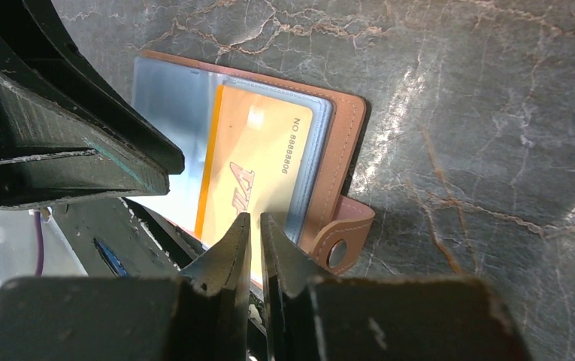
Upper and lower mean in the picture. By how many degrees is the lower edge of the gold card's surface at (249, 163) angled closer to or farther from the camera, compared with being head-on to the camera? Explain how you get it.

Normal (right, down, forward): (-0.57, 0.09, -0.82)
Result: 4 degrees farther

